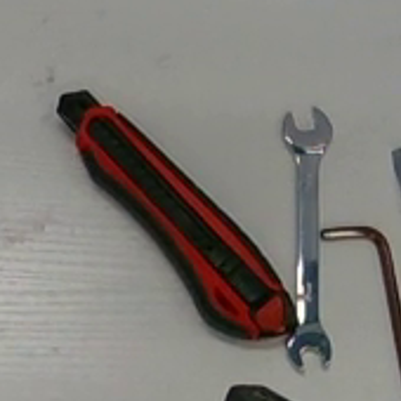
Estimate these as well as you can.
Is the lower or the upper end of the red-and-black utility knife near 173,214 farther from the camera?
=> the upper end
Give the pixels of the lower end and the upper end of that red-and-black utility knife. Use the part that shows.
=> 281,338 and 67,92
